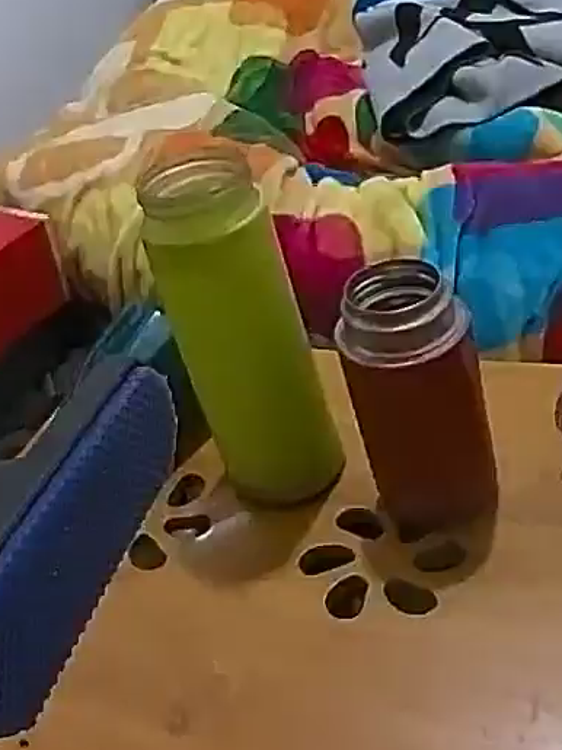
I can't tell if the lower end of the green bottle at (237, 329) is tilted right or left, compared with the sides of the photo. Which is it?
Right
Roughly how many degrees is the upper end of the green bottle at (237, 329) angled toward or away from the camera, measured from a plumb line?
Away by 2°
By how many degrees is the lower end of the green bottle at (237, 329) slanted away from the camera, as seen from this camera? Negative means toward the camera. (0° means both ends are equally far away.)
31
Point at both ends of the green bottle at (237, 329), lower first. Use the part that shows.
(300, 502) and (183, 153)
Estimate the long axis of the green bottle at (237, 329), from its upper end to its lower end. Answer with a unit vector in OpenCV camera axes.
[0.25, 0.80, 0.54]
